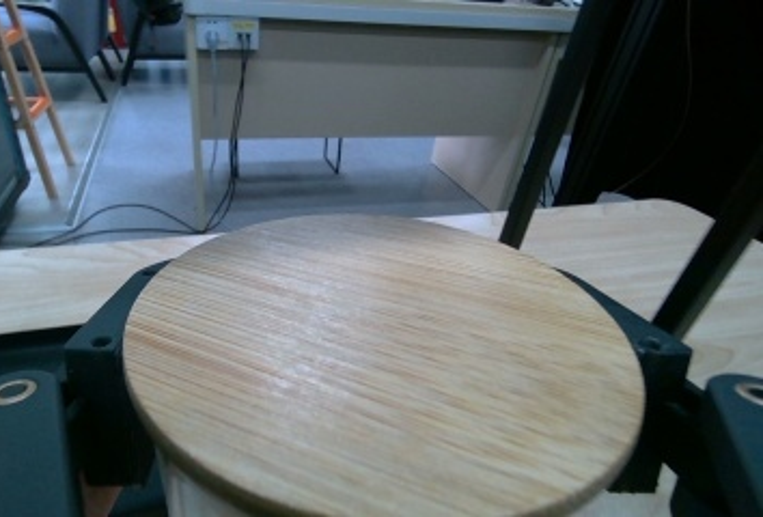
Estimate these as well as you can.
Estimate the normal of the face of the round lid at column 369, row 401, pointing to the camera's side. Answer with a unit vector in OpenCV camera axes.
x=0.12, y=-0.87, z=-0.49

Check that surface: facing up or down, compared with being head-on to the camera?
Up.

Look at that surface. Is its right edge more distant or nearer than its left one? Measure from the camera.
More distant.

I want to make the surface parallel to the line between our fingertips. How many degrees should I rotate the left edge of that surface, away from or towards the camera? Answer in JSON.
{"turn": "away", "degrees": 2}

